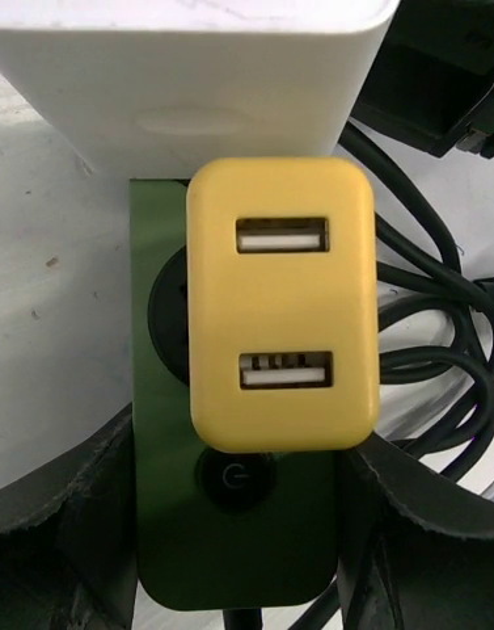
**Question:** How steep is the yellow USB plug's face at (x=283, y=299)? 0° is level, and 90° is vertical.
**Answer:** 32 deg

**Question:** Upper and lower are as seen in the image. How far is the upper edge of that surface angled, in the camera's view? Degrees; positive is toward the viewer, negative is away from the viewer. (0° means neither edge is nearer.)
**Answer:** -3

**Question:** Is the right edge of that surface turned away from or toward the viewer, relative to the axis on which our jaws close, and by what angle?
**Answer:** 1 deg away

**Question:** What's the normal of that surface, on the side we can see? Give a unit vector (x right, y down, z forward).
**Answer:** x=-0.01, y=-0.01, z=-1.00

